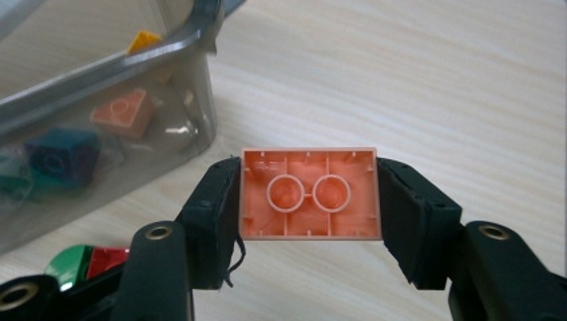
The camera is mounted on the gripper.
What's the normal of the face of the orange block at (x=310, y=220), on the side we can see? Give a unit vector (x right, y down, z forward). [-0.04, -0.24, -0.97]
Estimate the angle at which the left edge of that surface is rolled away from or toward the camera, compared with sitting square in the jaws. 3° away
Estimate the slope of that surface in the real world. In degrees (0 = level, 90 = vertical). 9°
